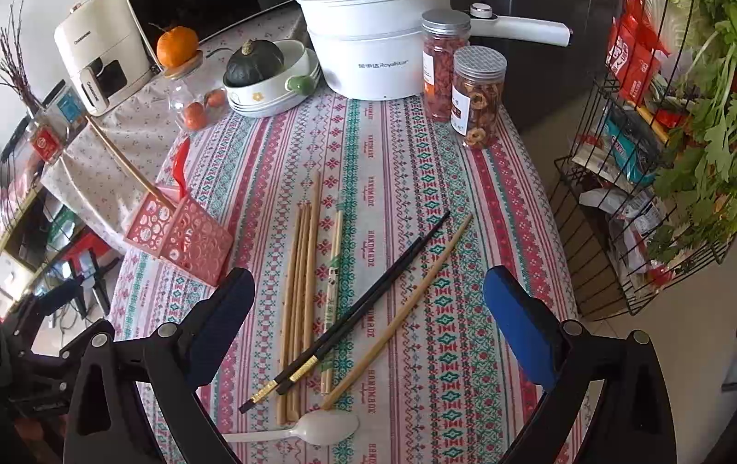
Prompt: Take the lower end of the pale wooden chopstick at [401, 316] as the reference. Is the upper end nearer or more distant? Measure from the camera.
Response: More distant

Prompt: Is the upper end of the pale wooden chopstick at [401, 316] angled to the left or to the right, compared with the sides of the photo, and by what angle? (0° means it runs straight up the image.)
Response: 37° right

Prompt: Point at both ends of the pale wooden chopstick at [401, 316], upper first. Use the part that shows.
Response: [470, 214] and [322, 409]

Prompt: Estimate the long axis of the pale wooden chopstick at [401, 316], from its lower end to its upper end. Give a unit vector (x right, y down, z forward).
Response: (0.61, -0.73, 0.30)

